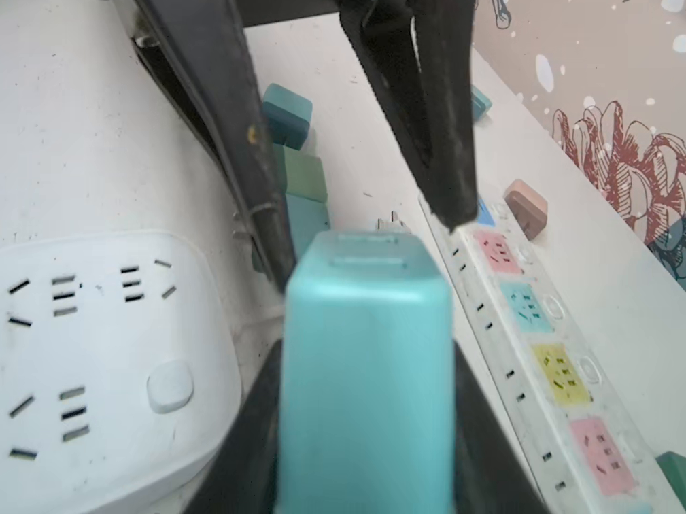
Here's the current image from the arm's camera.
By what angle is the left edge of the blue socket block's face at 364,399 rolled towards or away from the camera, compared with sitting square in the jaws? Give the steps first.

Normal (right, down, forward): x=-0.08, y=0.16, z=-0.98
Line between the fingertips: x=1.00, y=0.00, z=-0.04
Result: away by 2 deg

